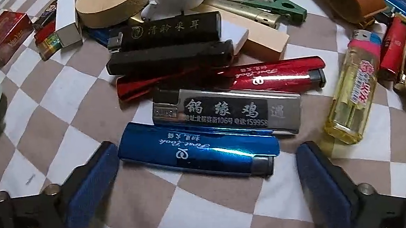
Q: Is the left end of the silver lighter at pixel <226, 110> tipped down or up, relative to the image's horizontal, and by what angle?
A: up by 5°
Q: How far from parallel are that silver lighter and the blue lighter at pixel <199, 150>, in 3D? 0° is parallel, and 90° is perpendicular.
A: 3°
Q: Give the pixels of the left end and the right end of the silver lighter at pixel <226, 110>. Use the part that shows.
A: <152, 103> and <300, 115>
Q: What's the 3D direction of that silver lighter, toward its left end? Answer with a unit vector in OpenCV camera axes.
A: (-0.99, -0.09, 0.14)
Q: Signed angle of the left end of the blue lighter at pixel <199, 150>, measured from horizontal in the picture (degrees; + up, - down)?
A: 4
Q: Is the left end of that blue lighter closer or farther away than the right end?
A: farther away
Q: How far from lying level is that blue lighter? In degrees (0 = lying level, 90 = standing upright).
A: 1°
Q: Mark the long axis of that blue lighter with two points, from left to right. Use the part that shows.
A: <119, 141> and <278, 153>
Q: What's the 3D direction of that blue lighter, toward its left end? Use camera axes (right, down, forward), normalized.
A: (-0.99, -0.05, 0.15)
